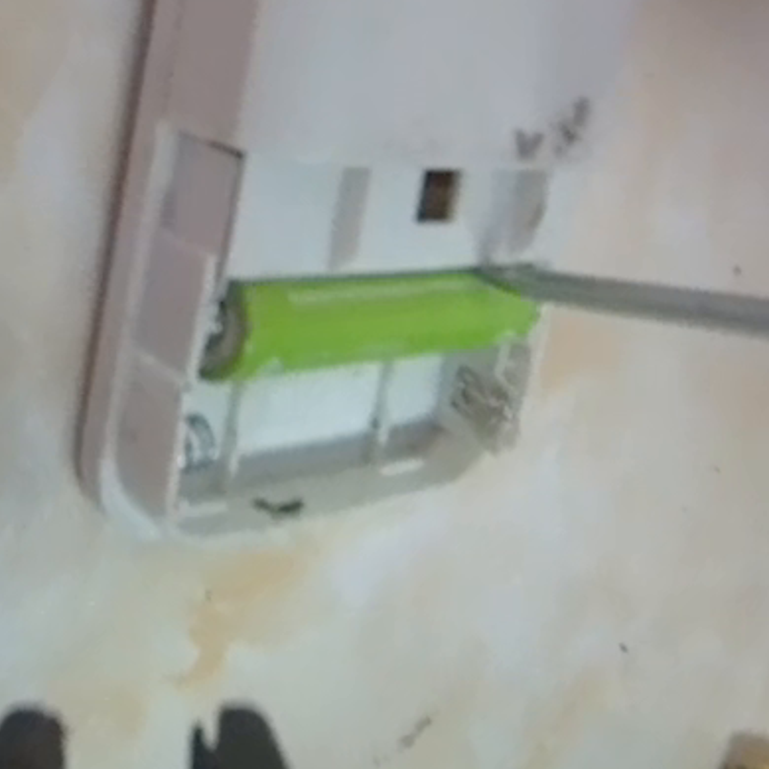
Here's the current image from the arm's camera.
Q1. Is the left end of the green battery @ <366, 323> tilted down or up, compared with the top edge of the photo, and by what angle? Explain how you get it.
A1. Ends: left <199, 340>; right <539, 306>
Result: down by 6 degrees

